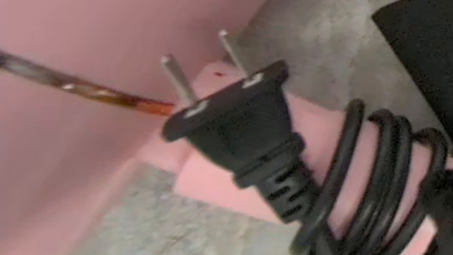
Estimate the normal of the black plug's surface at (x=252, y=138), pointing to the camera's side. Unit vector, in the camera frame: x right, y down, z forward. (-0.02, 0.37, -0.93)
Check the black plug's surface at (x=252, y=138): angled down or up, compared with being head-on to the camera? Down.
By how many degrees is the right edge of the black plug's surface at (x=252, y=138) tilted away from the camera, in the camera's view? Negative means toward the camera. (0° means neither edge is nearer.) 0
